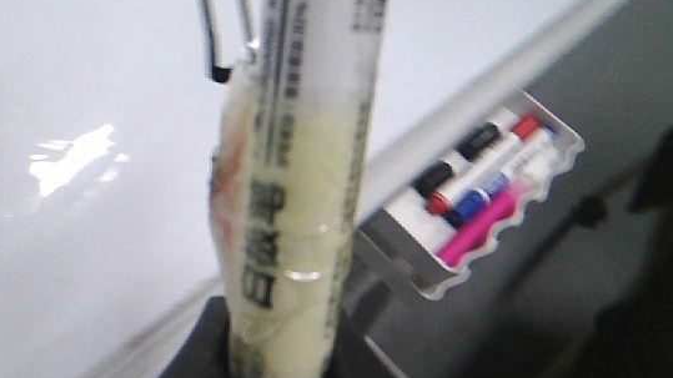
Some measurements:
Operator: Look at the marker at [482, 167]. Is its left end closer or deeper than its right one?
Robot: Closer
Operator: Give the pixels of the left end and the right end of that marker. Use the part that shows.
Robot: [429, 212] and [538, 120]
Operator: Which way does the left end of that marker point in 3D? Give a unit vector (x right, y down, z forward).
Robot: (-0.66, 0.49, -0.57)
